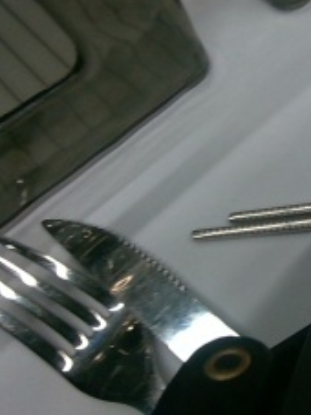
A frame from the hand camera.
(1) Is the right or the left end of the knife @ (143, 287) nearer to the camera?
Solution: Right.
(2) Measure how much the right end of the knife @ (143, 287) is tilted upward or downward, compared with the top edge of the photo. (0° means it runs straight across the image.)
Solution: 40° down.
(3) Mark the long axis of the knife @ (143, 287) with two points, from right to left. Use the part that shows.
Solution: (222, 353) and (54, 213)
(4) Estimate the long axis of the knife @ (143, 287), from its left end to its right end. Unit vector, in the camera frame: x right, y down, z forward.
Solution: [0.63, 0.54, -0.56]
